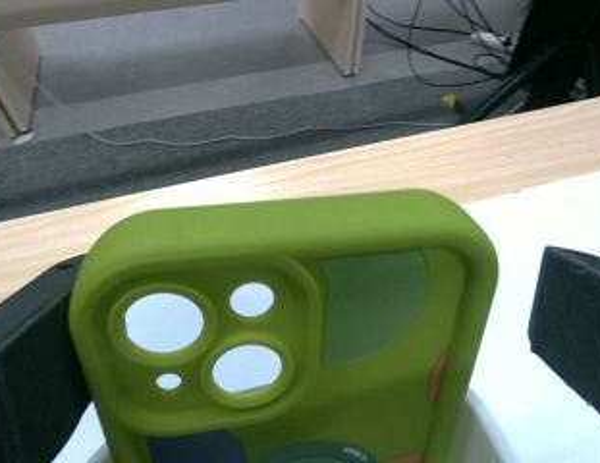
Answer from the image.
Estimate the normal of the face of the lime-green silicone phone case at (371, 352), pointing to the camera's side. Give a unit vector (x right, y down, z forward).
x=0.14, y=0.43, z=-0.89
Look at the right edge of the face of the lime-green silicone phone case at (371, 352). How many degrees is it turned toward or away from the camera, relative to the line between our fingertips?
7 degrees away from the camera
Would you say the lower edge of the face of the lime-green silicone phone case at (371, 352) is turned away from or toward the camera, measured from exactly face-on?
away from the camera
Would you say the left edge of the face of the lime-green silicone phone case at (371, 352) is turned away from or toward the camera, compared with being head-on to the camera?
toward the camera
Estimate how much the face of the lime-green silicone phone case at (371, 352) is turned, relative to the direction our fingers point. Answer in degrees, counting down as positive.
8
